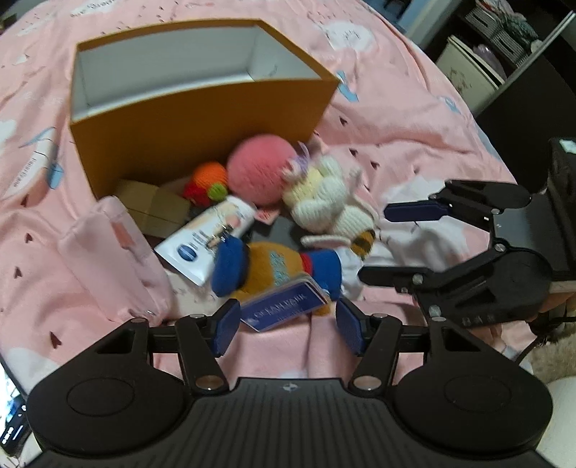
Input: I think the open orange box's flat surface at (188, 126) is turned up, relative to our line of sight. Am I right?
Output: no
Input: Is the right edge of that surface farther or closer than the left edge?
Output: farther
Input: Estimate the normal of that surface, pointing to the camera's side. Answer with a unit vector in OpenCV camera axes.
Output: x=0.53, y=0.80, z=-0.27
